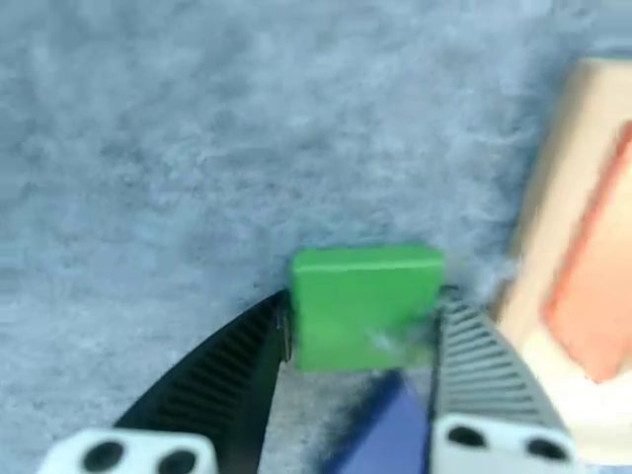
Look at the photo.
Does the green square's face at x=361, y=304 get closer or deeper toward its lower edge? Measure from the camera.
Deeper.
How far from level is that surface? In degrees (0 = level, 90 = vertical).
4°.
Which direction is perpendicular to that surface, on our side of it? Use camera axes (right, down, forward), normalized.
[0.04, 0.54, -0.84]
